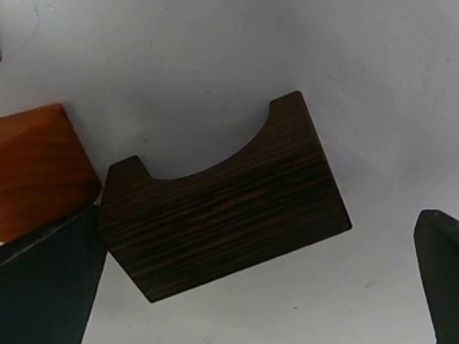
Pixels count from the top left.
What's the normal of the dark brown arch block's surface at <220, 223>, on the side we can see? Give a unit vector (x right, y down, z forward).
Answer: [0.05, 0.52, -0.85]
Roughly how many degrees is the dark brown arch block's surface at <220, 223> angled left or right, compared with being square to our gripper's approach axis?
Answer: Right by 8 degrees
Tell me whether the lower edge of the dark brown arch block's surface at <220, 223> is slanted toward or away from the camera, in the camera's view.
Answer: Away from the camera
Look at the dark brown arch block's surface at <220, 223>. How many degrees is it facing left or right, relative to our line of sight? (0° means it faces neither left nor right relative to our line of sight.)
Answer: Right by 3 degrees
